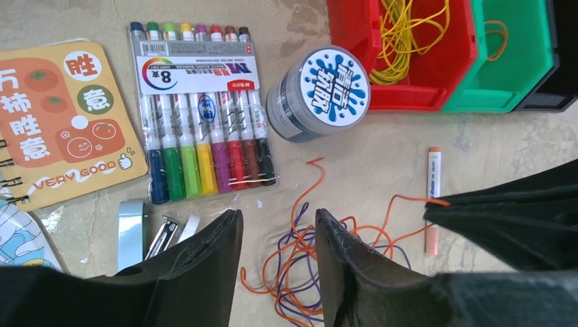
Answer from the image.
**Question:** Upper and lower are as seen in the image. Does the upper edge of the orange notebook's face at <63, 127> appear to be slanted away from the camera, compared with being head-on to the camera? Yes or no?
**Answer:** yes

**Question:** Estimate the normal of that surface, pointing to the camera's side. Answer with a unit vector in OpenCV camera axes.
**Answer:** (0.40, -0.10, -0.91)

